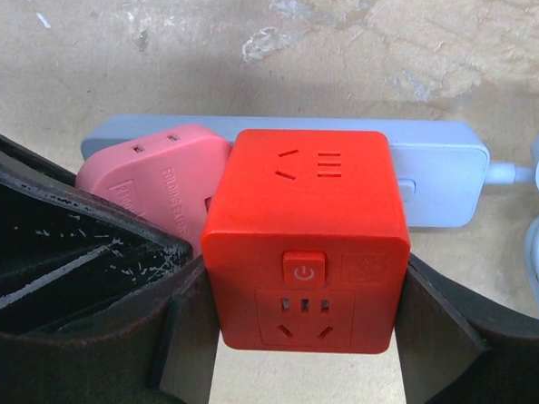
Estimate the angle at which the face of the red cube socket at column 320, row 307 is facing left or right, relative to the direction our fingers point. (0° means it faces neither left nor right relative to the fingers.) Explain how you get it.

Normal (right, down, forward): (-0.12, 0.58, -0.81)
Fingers: (0.07, -0.74, 0.66)
Result: Left by 2 deg

